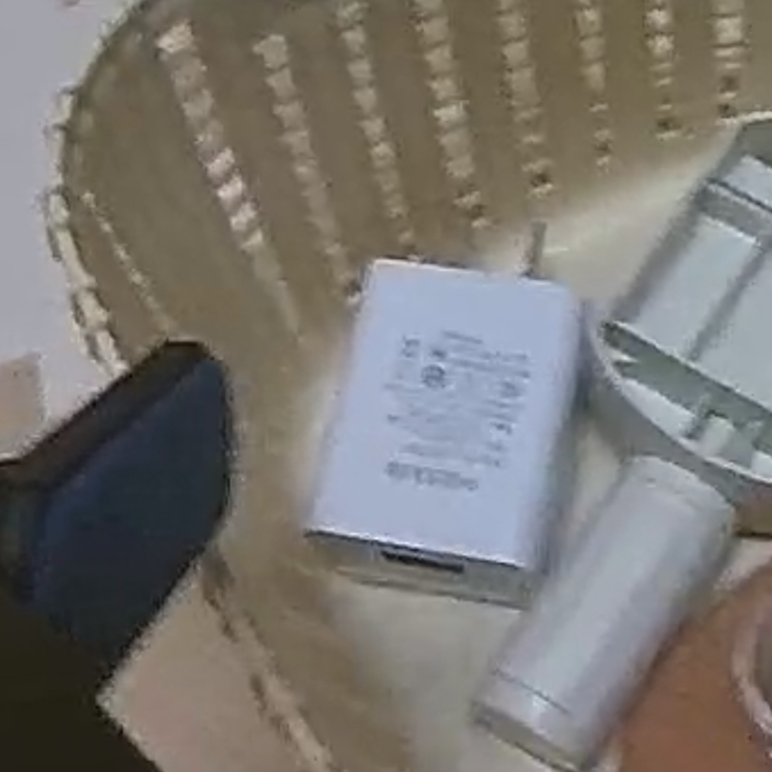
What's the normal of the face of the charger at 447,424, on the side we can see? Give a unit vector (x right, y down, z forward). x=-0.13, y=-0.40, z=-0.91
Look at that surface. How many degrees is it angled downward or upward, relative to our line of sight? 22° upward
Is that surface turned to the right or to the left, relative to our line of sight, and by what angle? 6° to the left
